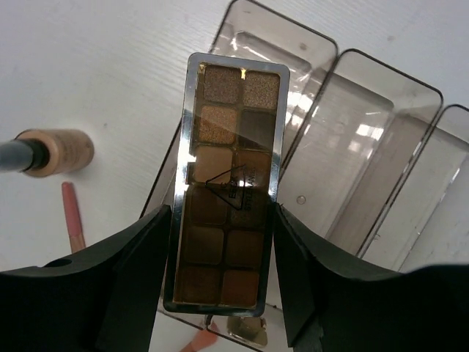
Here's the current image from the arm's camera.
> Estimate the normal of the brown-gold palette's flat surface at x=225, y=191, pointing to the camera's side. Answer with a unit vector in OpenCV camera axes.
x=0.08, y=0.00, z=-1.00
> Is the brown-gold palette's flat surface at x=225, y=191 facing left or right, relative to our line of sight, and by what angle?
3° right
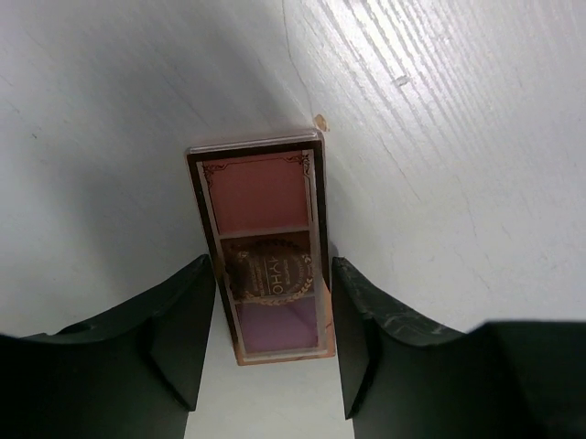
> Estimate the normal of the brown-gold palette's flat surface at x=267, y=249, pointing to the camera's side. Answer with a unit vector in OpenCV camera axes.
x=0.06, y=0.46, z=-0.89
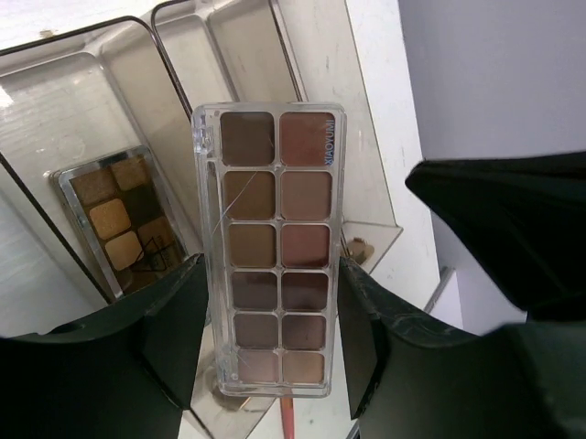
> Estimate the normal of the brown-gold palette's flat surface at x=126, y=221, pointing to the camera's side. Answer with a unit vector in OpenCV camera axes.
x=0.73, y=0.10, z=-0.68
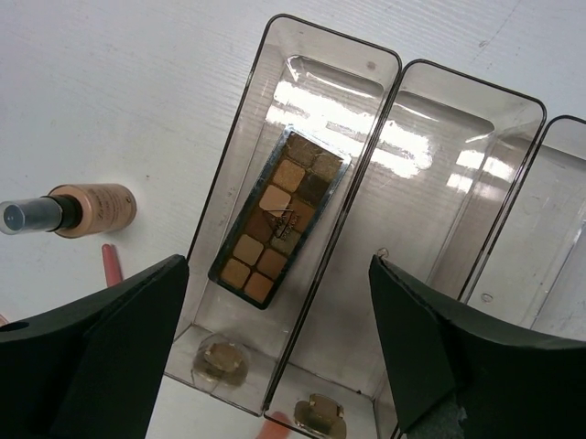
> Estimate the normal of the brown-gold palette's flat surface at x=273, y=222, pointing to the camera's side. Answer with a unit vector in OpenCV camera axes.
x=-0.14, y=0.09, z=-0.99
